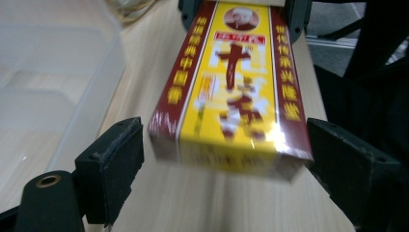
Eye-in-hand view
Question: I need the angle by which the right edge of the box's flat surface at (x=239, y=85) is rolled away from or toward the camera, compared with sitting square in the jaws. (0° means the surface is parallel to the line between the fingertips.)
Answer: 1° away

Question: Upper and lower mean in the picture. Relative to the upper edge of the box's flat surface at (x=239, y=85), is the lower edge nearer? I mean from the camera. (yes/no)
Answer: Yes

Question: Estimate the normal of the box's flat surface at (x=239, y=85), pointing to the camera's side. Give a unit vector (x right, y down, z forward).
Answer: (0.01, -0.61, -0.79)

